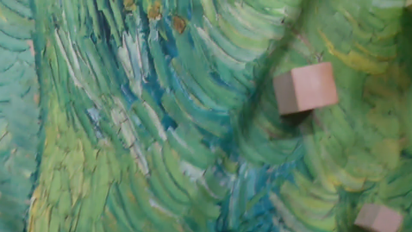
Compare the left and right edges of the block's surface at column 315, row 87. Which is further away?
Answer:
Right
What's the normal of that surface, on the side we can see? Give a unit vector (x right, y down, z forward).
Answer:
x=0.27, y=-0.12, z=-0.96
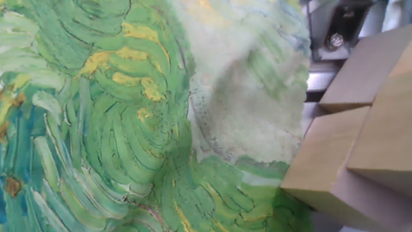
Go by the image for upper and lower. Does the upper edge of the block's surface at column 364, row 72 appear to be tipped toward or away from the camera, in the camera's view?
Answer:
Away
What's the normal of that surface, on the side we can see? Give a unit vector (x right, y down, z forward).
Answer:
x=-0.81, y=-0.54, z=-0.24
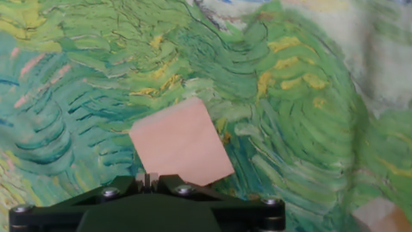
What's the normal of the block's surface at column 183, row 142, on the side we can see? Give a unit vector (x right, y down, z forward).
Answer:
x=0.08, y=0.02, z=-1.00
